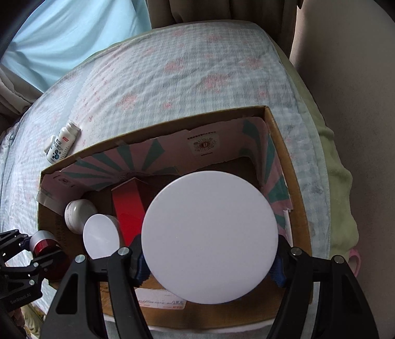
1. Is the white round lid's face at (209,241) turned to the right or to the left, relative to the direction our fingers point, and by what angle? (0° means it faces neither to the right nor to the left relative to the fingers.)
To the left by 2 degrees
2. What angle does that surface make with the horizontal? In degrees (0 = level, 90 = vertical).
5 degrees
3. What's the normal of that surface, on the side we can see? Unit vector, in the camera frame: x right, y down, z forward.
(-0.09, -0.32, -0.94)
